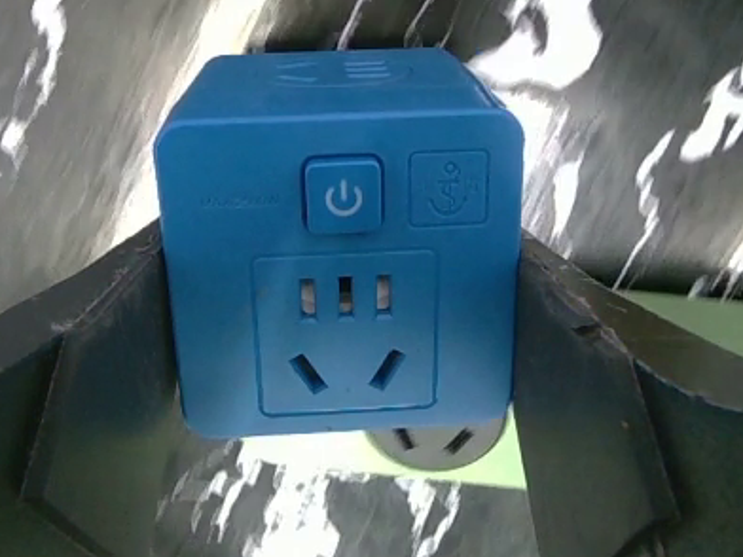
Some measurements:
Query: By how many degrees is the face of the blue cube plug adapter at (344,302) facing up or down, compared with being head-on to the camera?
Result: Down by 24°.
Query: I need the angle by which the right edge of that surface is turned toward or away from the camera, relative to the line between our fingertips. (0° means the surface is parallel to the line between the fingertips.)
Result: Away by 3°.
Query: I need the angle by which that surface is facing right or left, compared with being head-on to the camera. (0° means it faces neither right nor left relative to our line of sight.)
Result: Right by 2°.
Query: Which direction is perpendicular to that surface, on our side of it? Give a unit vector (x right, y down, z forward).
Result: (0.07, 0.39, -0.92)
